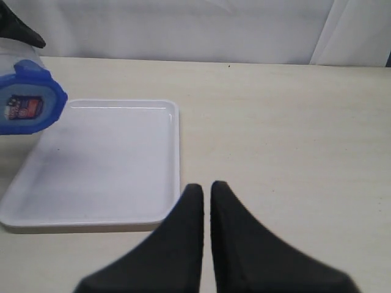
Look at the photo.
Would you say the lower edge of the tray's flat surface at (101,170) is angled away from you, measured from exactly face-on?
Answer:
no
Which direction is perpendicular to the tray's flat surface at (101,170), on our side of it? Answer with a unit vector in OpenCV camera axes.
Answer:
[0.07, -0.78, -0.62]
